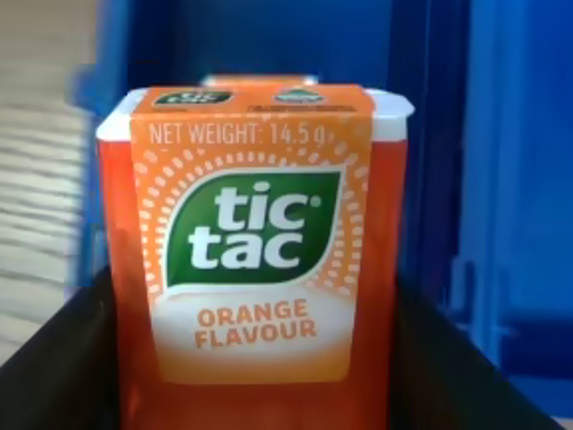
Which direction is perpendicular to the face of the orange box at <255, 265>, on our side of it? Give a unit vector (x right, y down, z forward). x=0.05, y=0.42, z=-0.91
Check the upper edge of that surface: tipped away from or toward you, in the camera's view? Toward
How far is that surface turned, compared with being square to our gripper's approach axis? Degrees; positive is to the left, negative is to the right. -3
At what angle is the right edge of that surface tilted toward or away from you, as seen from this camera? Away by 1 degree
